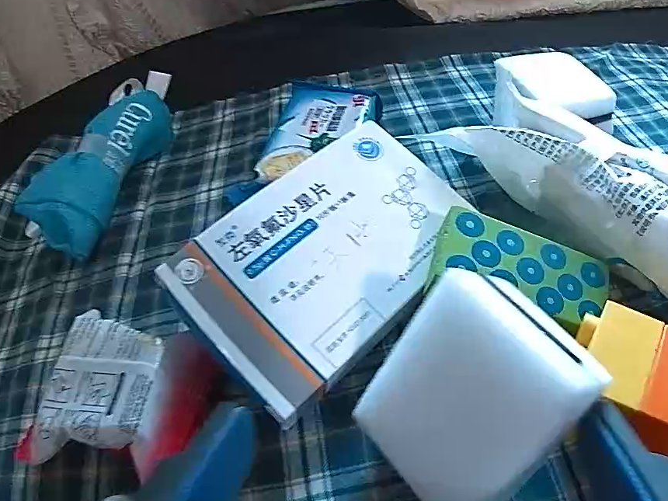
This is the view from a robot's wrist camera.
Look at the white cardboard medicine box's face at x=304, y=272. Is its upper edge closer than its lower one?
nope
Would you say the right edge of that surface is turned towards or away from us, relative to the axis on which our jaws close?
away
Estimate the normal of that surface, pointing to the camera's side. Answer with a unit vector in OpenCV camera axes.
(0.09, -0.48, -0.87)
